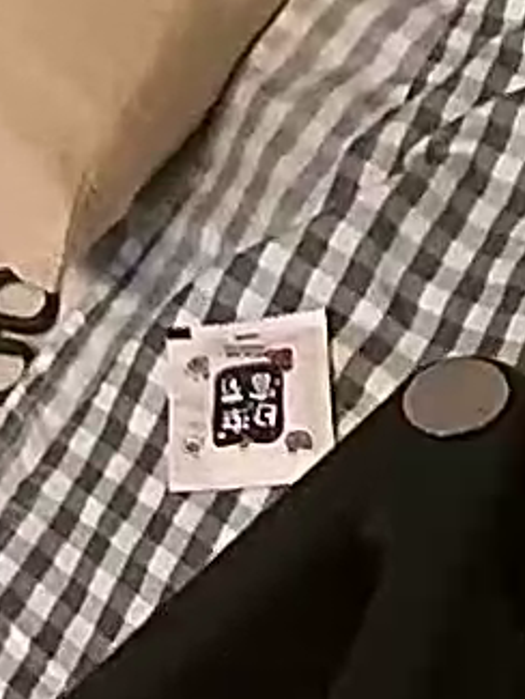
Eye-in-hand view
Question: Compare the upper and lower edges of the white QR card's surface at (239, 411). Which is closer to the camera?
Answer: Lower

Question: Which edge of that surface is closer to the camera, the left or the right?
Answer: Right

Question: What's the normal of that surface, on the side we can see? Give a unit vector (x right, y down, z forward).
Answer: (-0.48, -0.43, -0.77)

